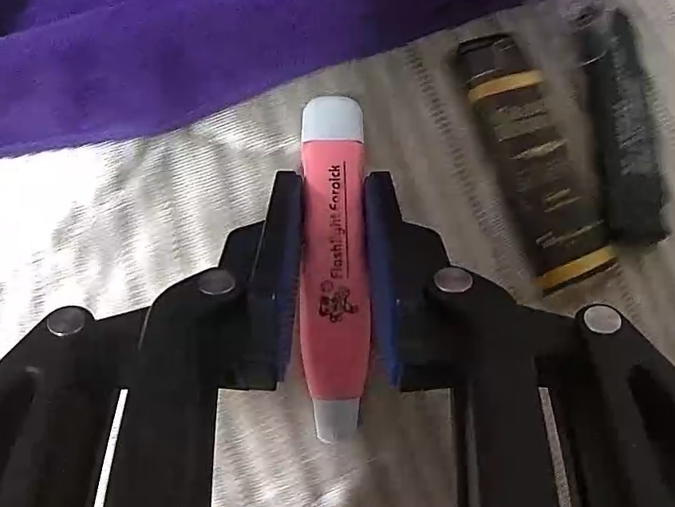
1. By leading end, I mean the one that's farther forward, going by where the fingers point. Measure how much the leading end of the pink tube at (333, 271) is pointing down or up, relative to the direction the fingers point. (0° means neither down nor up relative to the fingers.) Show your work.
Ends: upper (331, 96); lower (335, 443)
Axis, lower to upper (right, down, forward): (-0.02, -0.99, 0.11)
Fingers: (-0.02, -0.61, 0.79)
Result: up by 46 degrees
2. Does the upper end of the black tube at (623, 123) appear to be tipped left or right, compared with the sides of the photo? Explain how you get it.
Ends: upper (599, 1); lower (634, 248)
Result: left
